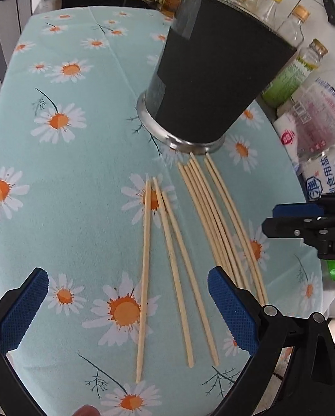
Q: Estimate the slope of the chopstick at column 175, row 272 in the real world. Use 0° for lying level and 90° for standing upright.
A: 0°
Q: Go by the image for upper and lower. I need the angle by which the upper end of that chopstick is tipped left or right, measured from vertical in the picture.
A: left by 11°
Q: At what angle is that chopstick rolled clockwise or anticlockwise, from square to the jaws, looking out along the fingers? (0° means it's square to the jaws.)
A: anticlockwise by 12°
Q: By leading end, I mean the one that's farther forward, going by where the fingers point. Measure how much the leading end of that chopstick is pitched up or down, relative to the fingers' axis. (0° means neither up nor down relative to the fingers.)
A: up by 61°
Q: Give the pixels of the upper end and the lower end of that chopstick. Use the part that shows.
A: column 154, row 177 and column 191, row 367
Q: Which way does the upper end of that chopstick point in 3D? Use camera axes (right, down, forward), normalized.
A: (-0.23, -0.95, 0.22)
